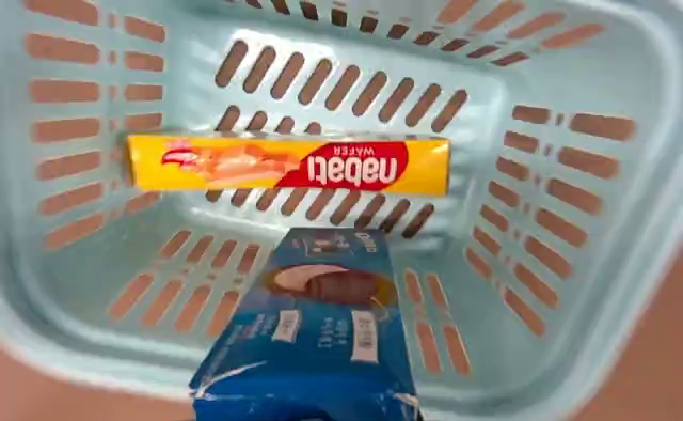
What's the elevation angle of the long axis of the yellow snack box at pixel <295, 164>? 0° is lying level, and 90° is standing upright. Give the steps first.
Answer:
Ends: right <449, 164>; left <130, 164>
Axis, left to right (right, down, forward): x=1.00, y=0.00, z=0.00
Up: x=0.00, y=0.28, z=-0.96
Result: 0 deg
